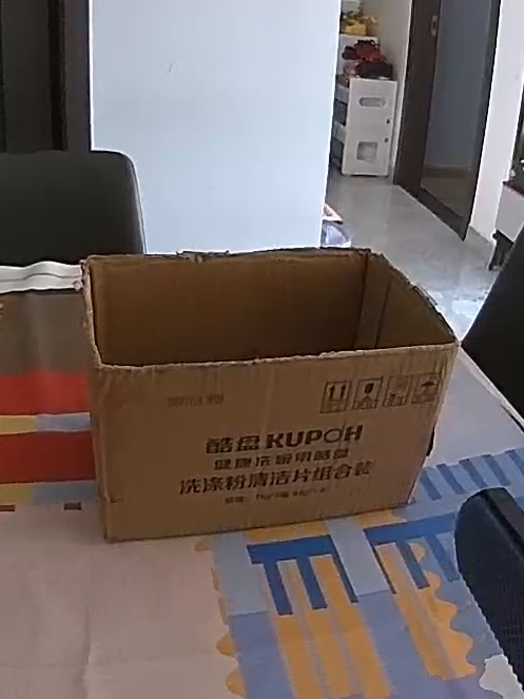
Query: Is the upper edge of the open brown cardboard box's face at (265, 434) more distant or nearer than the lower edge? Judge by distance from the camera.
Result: Nearer.
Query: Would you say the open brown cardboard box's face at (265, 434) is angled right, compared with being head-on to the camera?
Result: Yes.
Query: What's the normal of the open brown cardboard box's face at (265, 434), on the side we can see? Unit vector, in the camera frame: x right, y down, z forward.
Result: x=0.24, y=0.56, z=-0.80
